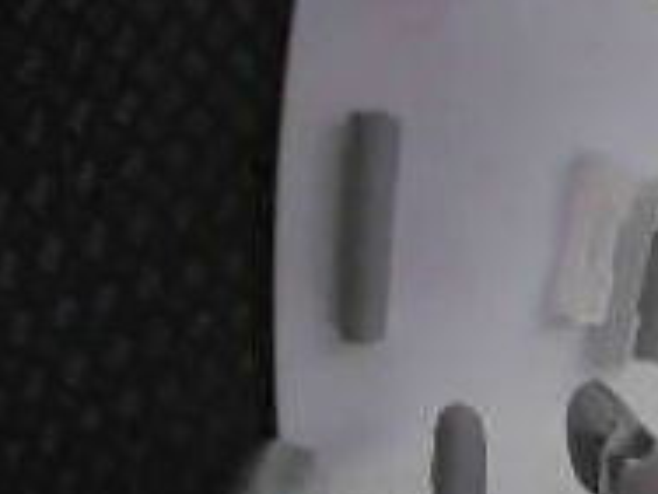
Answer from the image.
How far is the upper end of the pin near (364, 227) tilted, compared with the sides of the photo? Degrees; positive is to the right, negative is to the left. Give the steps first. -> Ends: upper (375, 110); lower (358, 341)
Result: 4
